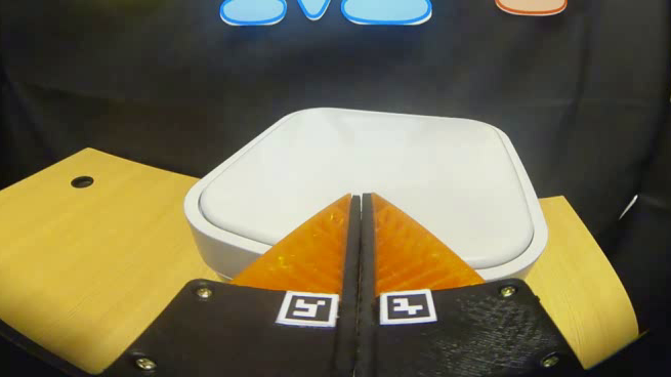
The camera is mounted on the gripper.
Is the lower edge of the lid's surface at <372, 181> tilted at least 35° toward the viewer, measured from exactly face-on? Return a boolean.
True
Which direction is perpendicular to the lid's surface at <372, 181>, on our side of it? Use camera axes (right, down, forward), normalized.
(0.02, -0.80, -0.59)
